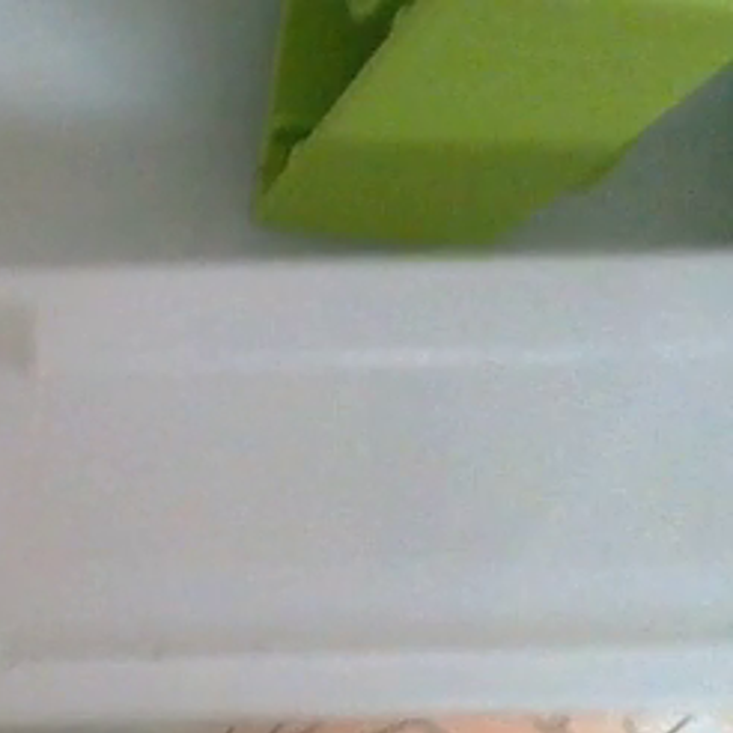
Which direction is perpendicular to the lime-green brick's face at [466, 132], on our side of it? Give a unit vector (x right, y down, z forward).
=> [-0.09, 0.92, -0.38]
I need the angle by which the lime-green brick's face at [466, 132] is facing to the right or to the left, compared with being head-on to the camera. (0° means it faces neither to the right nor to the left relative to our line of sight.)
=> 4° left
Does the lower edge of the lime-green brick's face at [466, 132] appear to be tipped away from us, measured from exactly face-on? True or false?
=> true
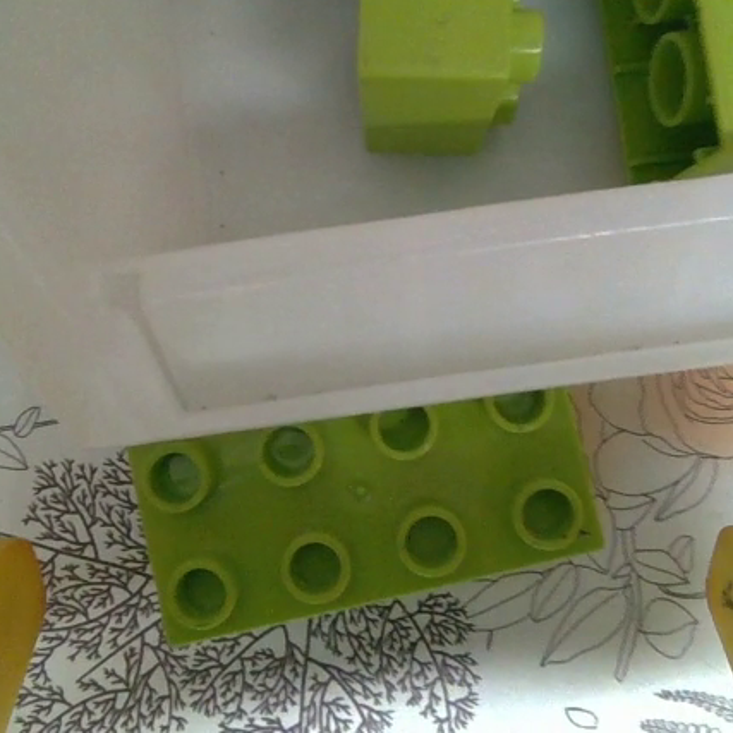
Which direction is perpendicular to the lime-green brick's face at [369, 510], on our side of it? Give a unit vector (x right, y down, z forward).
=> [-0.02, 0.07, -1.00]
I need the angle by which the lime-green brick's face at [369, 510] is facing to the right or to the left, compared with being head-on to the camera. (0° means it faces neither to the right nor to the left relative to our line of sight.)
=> 1° left
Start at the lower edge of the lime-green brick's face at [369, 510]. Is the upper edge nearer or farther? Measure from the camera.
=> nearer
